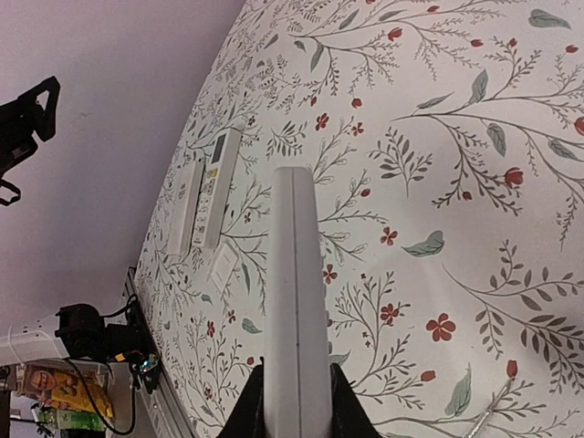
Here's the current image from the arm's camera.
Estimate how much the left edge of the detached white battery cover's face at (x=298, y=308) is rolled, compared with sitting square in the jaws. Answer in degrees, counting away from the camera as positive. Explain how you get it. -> Normal (right, down, forward): (0.07, -0.64, -0.77)
Line between the fingertips: (1.00, -0.02, -0.01)
Result: -5
